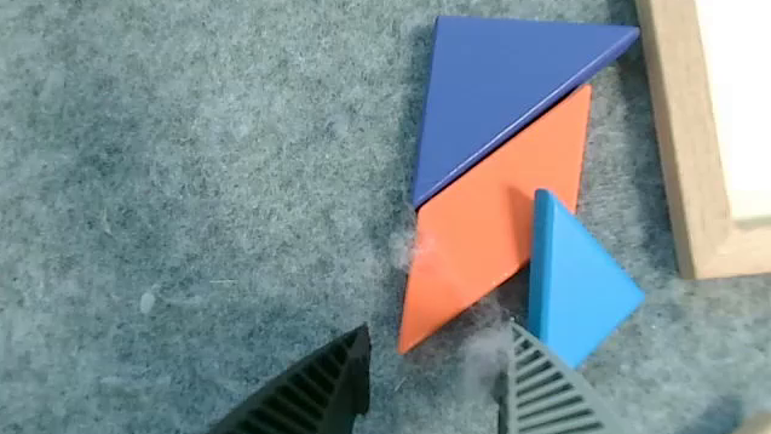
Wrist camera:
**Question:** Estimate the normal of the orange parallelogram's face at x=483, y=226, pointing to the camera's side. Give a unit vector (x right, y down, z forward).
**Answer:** [-0.15, -0.14, -0.98]

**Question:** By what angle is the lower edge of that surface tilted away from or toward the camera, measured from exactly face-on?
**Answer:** 7° toward the camera

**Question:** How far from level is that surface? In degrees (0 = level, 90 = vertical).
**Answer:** 2°

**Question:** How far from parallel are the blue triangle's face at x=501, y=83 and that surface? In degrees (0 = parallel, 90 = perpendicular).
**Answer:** 3°

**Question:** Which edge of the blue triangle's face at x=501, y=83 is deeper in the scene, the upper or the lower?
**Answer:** The upper edge

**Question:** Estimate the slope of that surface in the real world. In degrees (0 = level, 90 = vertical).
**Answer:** 1°

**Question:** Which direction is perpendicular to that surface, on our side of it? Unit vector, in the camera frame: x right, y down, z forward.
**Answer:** [-0.19, -0.18, -0.97]

